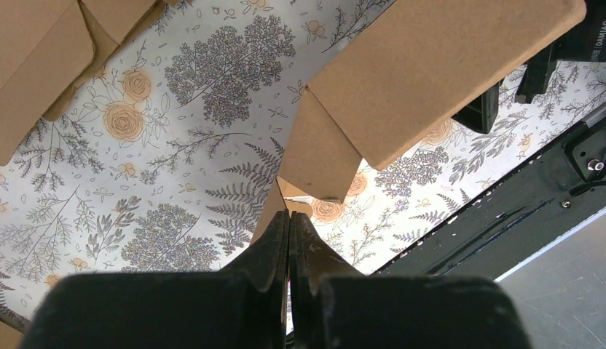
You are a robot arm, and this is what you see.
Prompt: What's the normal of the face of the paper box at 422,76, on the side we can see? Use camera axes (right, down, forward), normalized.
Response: (-0.41, -0.01, -0.91)

